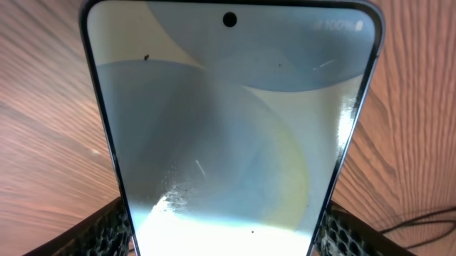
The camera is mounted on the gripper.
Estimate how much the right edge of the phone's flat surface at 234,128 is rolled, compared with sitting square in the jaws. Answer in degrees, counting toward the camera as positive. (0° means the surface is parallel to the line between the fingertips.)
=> 2
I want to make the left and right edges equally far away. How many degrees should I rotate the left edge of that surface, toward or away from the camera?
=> turn it 1 deg toward the camera
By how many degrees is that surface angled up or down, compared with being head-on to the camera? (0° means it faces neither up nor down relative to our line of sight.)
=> 25 deg down
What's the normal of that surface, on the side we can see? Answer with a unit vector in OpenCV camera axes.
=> [-0.05, 0.43, -0.90]
